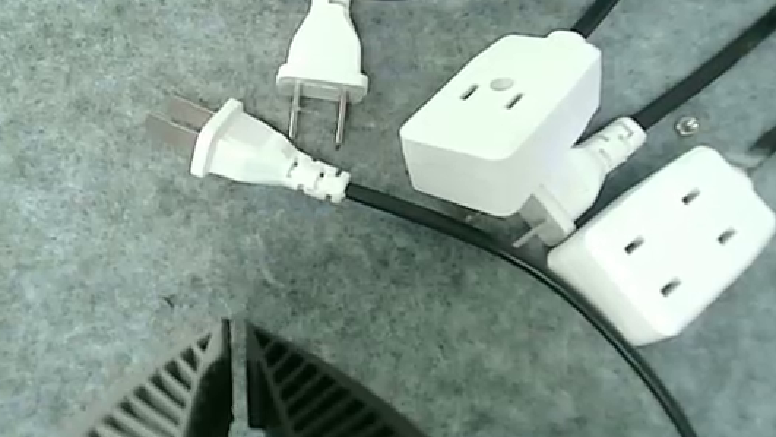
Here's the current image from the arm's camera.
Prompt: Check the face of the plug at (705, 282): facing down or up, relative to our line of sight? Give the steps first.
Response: Normal (right, down, forward): (0.12, -0.26, -0.96)
Result: Up

